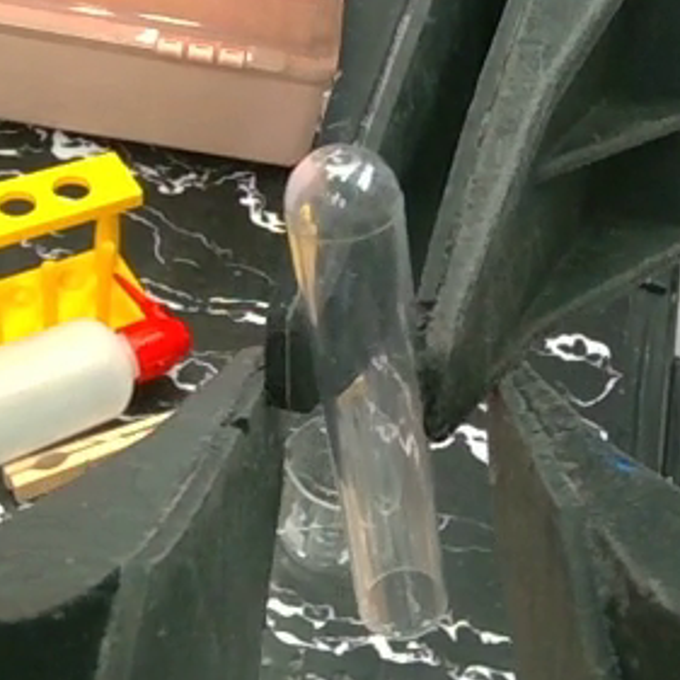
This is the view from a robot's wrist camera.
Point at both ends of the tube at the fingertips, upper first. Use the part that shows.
(337, 145) and (412, 637)
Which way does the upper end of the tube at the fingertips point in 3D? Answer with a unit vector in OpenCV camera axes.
x=-0.15, y=-0.87, z=-0.48
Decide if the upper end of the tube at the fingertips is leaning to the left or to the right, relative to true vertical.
Left.
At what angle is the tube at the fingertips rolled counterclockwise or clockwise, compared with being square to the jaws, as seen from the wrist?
8 degrees CCW.
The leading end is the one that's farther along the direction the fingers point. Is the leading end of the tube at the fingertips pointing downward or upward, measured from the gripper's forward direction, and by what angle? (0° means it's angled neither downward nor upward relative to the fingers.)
64 degrees up.
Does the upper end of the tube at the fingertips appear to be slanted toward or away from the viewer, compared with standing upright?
Away.
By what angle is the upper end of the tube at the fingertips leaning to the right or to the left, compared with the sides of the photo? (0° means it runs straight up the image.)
9 degrees left.
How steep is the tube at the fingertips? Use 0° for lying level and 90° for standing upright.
63 degrees.
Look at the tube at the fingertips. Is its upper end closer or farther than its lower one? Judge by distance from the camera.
Closer.
